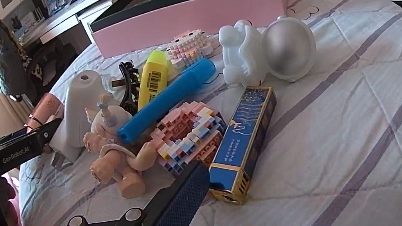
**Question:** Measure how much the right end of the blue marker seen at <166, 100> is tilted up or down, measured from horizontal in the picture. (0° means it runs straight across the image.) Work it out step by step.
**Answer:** Ends: right <213, 63>; left <121, 140>
Result: 40 deg up.

